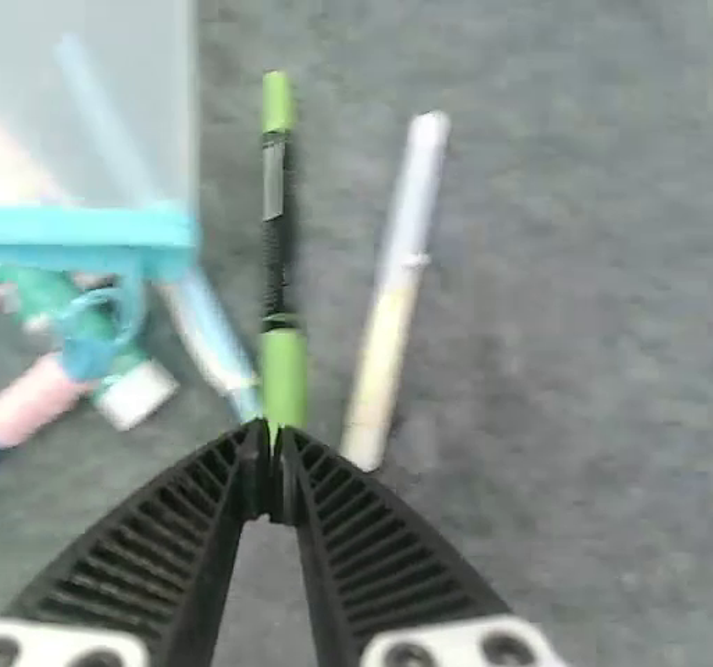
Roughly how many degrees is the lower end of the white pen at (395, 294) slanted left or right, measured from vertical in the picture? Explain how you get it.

Ends: lower (357, 468); upper (435, 110)
Result: 12° left

